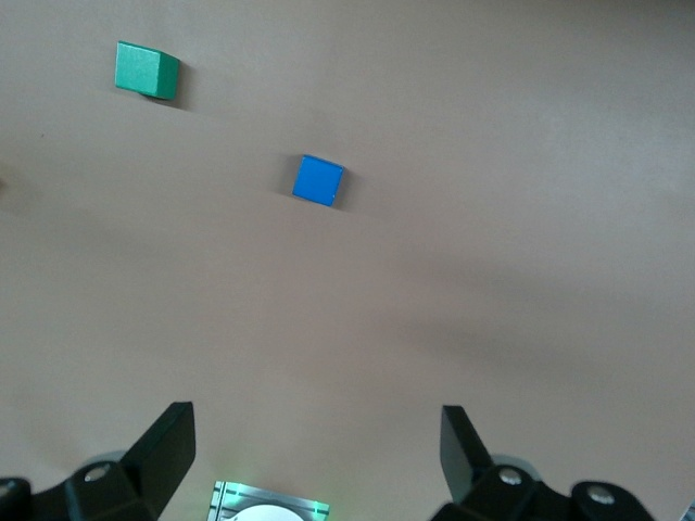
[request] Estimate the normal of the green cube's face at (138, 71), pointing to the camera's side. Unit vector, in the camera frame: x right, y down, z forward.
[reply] x=-0.04, y=0.28, z=-0.96
